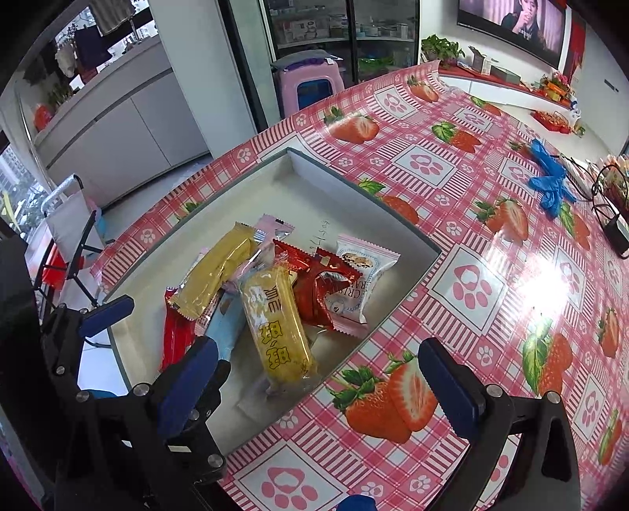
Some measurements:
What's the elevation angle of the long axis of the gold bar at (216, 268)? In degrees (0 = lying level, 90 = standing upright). 8°.
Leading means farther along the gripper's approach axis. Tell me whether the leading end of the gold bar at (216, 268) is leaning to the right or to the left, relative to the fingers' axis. Right.
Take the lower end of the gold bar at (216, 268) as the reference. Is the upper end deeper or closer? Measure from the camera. Deeper.
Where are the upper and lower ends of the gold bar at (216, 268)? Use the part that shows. (255, 225) and (179, 313)
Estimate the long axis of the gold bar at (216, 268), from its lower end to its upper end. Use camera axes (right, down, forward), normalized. [0.51, -0.70, 0.50]
